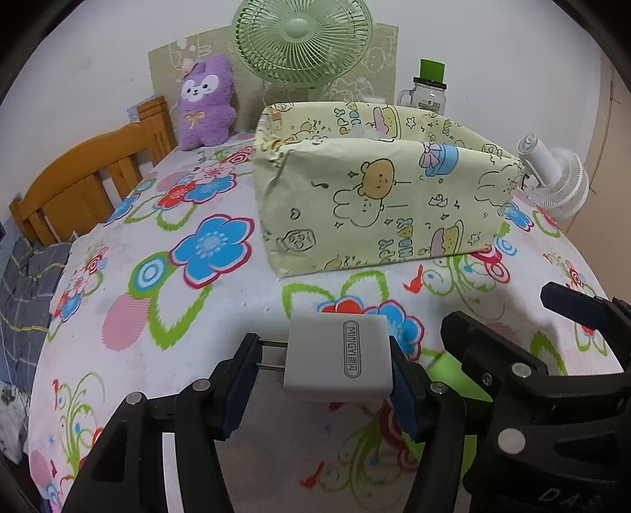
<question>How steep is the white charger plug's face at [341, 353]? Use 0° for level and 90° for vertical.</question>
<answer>3 deg.</answer>
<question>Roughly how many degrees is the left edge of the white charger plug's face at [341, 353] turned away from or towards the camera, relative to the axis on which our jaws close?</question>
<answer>0 deg.</answer>
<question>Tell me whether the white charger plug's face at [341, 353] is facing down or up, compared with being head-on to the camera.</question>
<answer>Up.</answer>
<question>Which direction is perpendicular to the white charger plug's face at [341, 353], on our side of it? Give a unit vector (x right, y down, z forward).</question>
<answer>(0.01, -0.68, -0.74)</answer>
